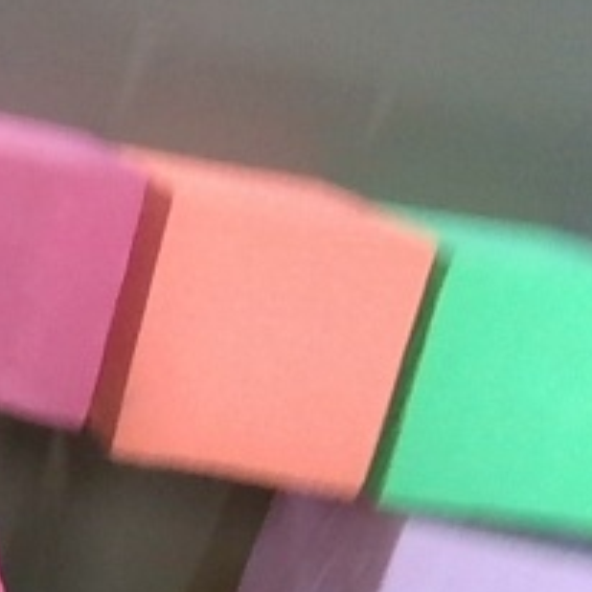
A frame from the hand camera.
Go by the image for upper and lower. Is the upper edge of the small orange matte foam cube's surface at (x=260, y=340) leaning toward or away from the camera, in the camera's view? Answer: Toward
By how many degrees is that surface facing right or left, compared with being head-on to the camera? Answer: 22 deg right
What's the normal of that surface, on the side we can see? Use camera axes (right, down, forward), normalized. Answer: (0.39, 0.24, -0.89)
